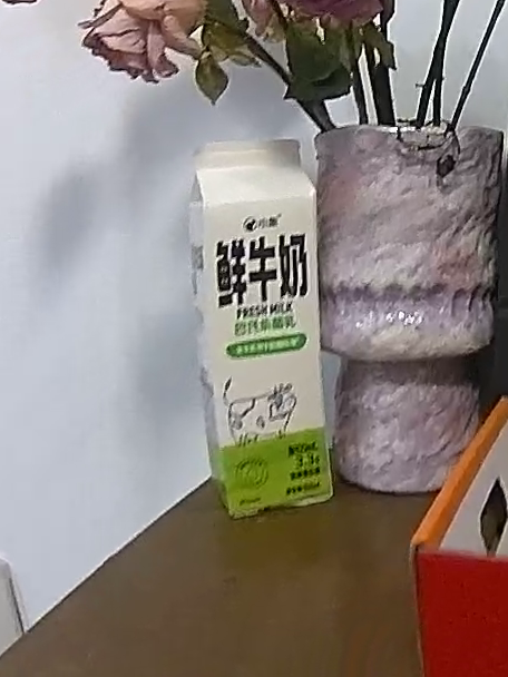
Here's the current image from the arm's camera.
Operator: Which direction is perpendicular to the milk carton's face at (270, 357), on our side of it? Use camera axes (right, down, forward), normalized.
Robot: [0.19, 0.14, -0.97]
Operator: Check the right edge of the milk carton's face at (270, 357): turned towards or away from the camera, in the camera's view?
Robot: Away
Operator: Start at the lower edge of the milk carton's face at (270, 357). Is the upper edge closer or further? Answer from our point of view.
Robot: Closer
